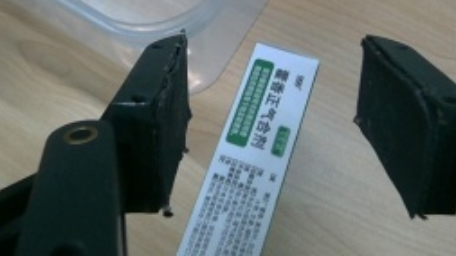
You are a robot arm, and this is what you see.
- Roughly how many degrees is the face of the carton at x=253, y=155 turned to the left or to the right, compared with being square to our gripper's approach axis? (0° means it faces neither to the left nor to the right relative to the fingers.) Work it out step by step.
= Normal (right, down, forward): [-0.04, -0.21, -0.98]
Fingers: [0.03, -0.51, 0.86]
Result: left by 1 degree
